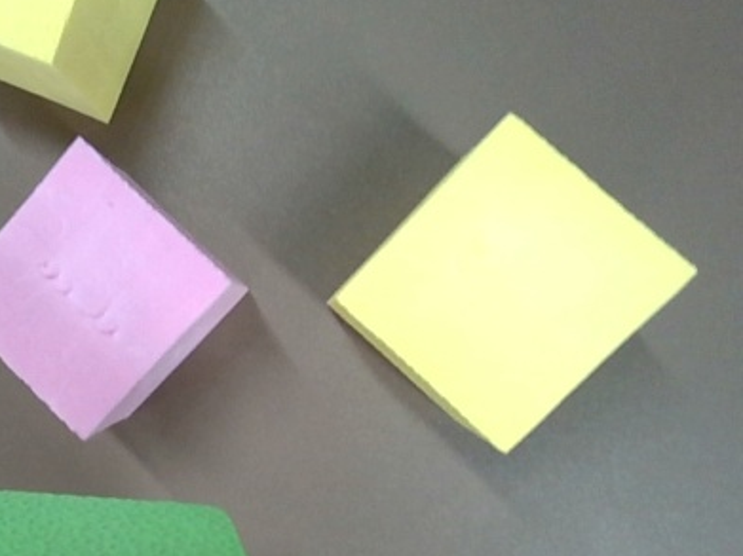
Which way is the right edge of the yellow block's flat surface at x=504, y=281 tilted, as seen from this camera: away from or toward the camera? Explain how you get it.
Normal (right, down, forward): (0.08, -0.05, -1.00)
Result: away from the camera
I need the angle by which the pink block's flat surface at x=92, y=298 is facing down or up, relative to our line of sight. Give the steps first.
Normal (right, down, forward): (0.09, -0.06, -0.99)
Result: 2° up
